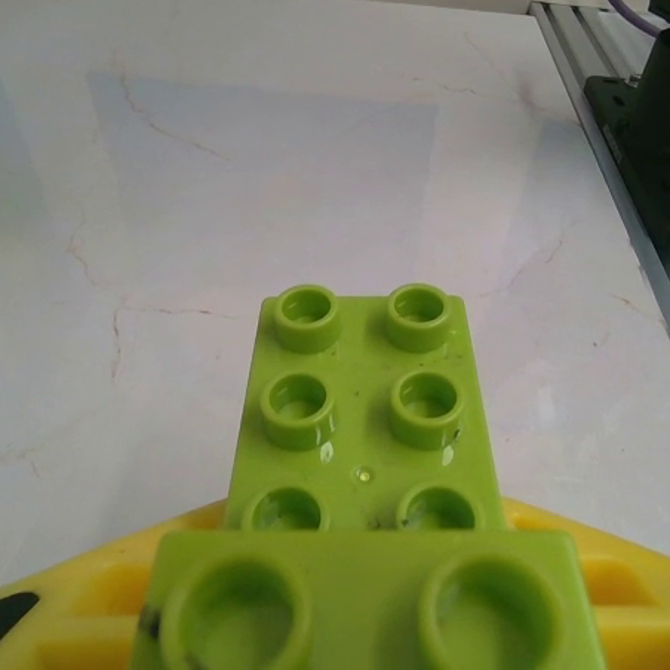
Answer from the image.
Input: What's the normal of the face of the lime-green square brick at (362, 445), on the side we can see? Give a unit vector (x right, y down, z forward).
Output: [-0.03, -0.68, -0.73]
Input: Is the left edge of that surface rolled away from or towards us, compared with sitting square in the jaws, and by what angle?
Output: towards by 1°
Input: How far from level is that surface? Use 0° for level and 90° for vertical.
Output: 4°
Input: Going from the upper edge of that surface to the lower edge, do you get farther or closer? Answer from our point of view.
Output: closer
